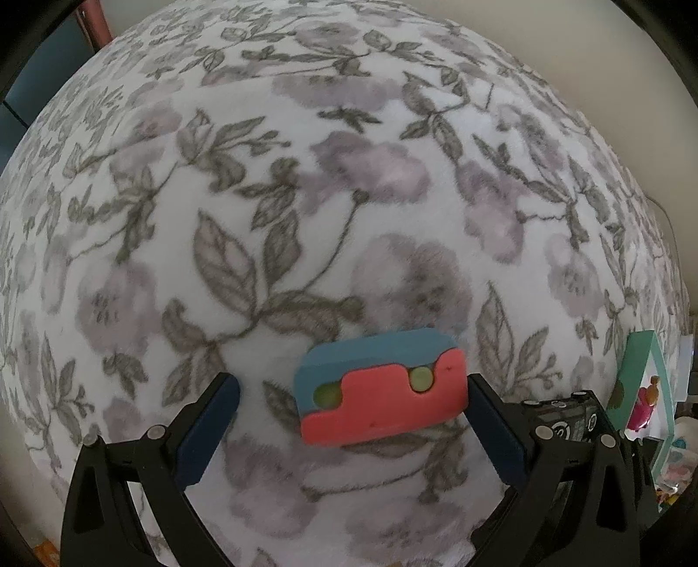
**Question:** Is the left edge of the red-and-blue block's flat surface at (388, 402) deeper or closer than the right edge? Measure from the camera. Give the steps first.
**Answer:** Normal (right, down, forward): x=0.13, y=-0.16, z=-0.98
Result: Closer

